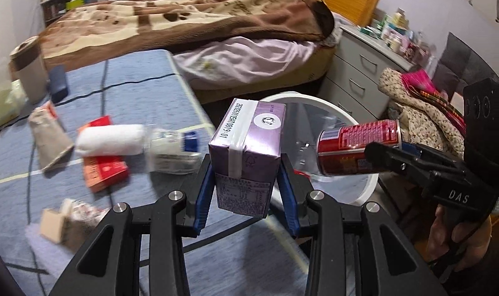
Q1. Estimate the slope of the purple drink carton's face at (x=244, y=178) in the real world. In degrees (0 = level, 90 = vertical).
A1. 82°.

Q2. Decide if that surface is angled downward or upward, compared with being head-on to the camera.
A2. Downward.

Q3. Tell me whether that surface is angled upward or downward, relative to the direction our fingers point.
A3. Downward.

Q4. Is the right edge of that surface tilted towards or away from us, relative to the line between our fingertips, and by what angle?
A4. 9° towards us.

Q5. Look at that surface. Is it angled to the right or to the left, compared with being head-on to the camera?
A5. To the left.

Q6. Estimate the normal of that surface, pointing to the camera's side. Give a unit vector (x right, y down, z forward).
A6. x=-0.15, y=0.67, z=-0.73

